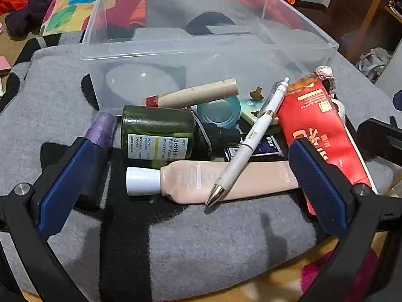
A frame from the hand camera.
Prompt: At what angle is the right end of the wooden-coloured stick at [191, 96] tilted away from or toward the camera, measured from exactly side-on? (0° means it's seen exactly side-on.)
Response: 4° toward

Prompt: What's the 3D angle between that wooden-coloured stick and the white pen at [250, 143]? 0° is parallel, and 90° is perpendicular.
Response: 49°

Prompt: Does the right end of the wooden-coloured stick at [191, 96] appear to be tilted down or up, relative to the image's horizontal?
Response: Up

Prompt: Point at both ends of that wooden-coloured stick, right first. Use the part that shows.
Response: [237, 86] and [144, 105]

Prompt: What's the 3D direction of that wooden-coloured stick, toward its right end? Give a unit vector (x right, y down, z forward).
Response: (0.98, -0.19, -0.08)

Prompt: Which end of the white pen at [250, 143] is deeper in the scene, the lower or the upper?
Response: Upper

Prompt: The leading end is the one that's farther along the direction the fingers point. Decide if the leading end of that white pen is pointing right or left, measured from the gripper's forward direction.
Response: Right

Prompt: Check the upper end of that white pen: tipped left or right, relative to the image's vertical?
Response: Right

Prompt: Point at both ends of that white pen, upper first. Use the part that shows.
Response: [287, 77] and [208, 206]

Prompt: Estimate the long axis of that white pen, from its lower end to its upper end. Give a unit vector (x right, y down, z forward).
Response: (0.56, -0.73, 0.39)

